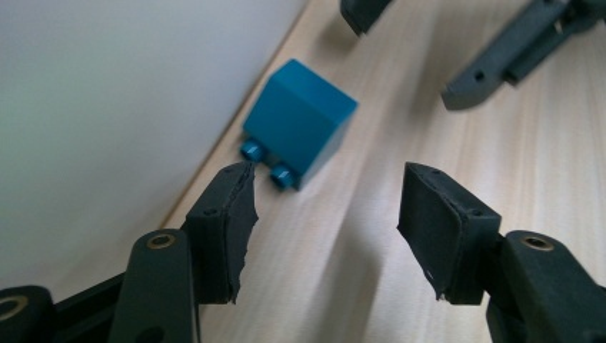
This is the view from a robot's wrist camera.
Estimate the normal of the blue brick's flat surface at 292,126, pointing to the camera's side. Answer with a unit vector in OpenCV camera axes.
[-0.38, 0.24, -0.89]
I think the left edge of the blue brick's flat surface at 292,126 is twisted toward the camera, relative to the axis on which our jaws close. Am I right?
No.
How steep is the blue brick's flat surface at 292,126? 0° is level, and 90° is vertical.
50°.
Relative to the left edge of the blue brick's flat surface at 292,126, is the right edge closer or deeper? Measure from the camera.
Closer.
